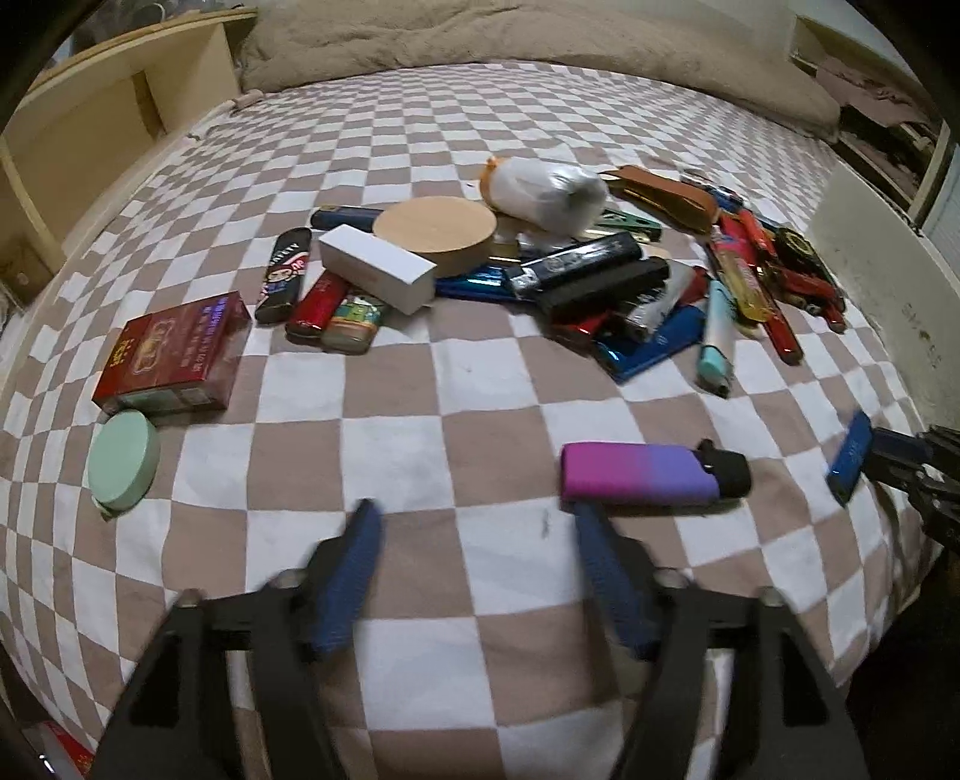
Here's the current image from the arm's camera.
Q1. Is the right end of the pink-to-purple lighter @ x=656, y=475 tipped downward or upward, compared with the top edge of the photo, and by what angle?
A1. Downward by 3 degrees.

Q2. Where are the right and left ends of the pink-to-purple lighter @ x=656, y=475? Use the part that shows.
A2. x=751, y=479 and x=559, y=469

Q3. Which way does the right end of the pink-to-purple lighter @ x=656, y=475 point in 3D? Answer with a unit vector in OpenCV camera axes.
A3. (0.99, 0.09, -0.05)

